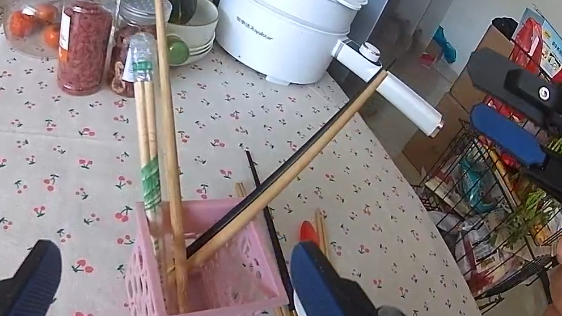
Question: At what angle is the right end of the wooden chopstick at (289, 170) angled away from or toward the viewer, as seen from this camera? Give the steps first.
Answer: Ends: right (387, 70); left (184, 263)
Axis, left to right (right, down, forward): (0.73, -0.69, -0.06)
Result: 4° toward the viewer

